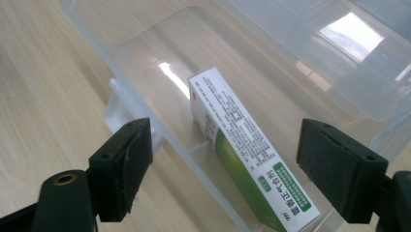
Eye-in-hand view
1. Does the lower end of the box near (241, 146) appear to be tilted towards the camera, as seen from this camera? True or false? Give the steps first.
Ends: lower (298, 231); upper (193, 75)
Axis, upper to lower (right, down, forward): [0.51, 0.80, -0.33]
Result: True.
